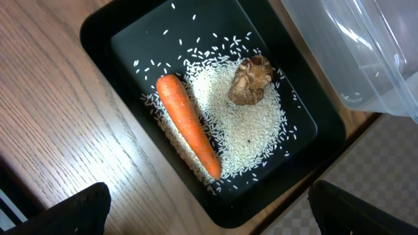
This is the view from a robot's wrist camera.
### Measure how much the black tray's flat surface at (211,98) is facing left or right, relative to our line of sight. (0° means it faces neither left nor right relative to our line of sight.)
Right by 7 degrees

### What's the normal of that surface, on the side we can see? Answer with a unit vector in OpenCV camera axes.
[0.11, 0.05, -0.99]

